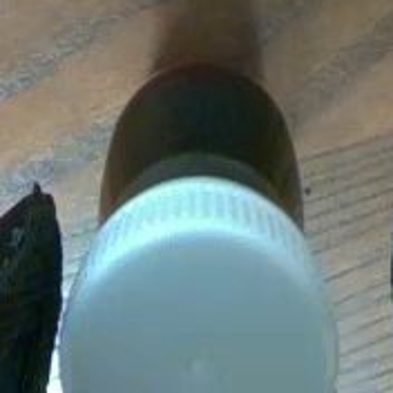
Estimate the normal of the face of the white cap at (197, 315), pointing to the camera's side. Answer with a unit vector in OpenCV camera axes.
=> x=0.06, y=0.15, z=-0.99
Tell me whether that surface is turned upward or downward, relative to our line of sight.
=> Downward
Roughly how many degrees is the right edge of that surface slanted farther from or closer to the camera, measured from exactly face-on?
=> 4° farther from the camera
